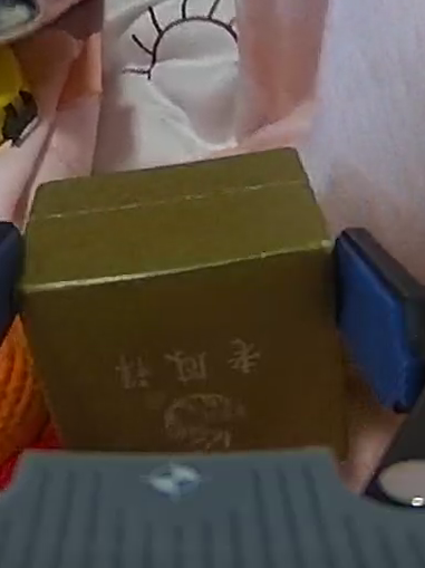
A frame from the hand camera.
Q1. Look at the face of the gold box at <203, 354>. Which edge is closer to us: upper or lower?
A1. Upper.

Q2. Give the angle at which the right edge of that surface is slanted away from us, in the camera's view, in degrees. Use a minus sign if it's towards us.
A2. 4

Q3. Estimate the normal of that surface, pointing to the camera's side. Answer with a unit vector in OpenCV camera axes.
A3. x=0.06, y=0.58, z=-0.81

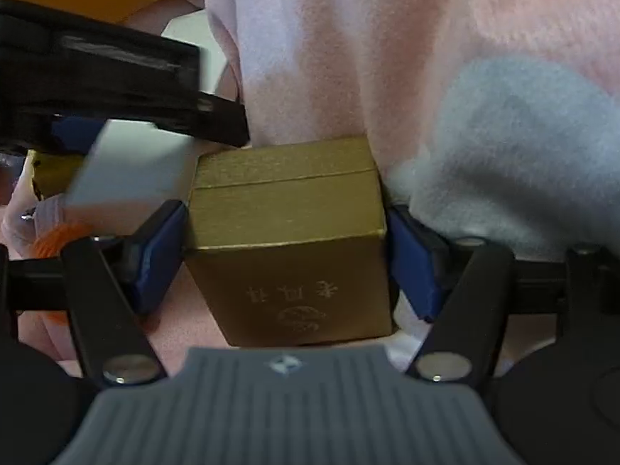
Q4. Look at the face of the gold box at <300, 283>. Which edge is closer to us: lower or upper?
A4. Upper.

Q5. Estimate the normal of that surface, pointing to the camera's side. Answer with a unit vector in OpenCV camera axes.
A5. x=-0.02, y=0.69, z=-0.73

